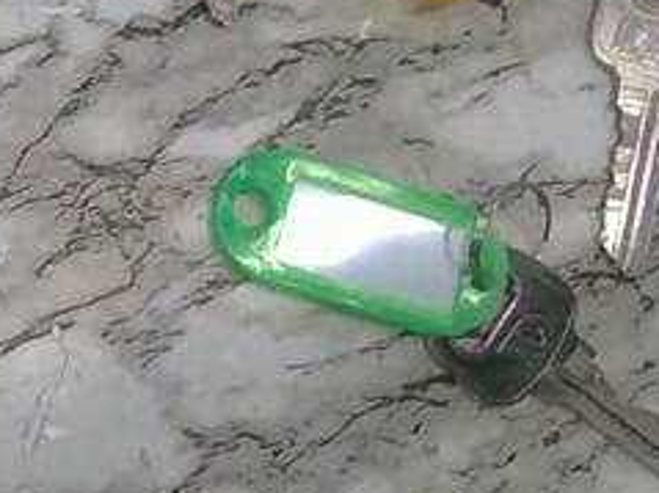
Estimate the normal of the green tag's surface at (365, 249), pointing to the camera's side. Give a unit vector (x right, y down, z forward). x=0.45, y=-0.23, z=-0.86
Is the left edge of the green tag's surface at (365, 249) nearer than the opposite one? Yes.
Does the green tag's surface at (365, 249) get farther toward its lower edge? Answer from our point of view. No.
